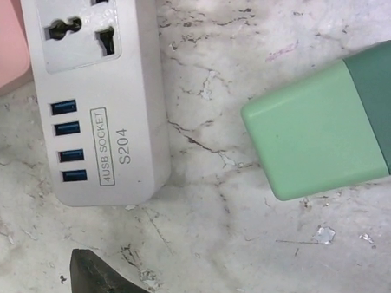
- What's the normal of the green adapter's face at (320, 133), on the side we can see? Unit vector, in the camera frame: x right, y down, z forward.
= x=-0.17, y=0.18, z=-0.97
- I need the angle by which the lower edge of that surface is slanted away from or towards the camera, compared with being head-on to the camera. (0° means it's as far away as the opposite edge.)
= Away by 9°.
